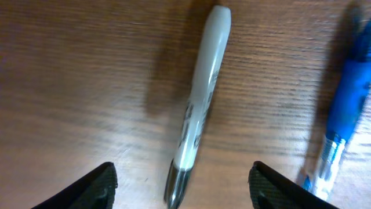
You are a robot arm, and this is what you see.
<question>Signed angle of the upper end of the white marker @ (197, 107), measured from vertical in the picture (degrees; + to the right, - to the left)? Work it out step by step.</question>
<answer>Ends: upper (223, 6); lower (170, 208)
Result: 15</answer>
